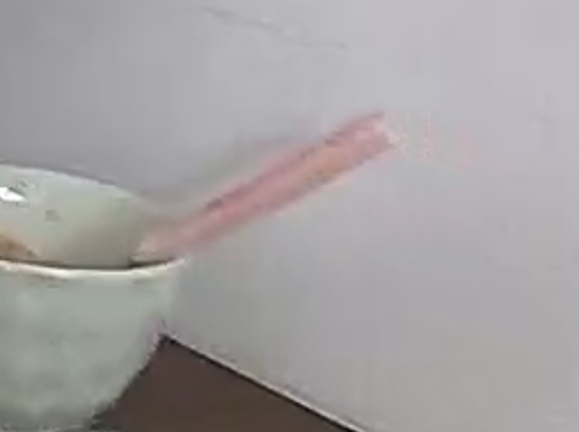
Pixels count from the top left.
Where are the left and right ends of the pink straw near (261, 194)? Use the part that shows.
(133, 260) and (387, 125)

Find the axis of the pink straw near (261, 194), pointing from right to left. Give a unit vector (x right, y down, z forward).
(-0.84, 0.39, 0.38)

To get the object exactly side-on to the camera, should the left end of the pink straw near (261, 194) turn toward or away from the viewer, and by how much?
turn it 23 degrees toward the viewer

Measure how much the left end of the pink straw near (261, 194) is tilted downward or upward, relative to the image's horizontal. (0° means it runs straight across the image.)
28 degrees downward

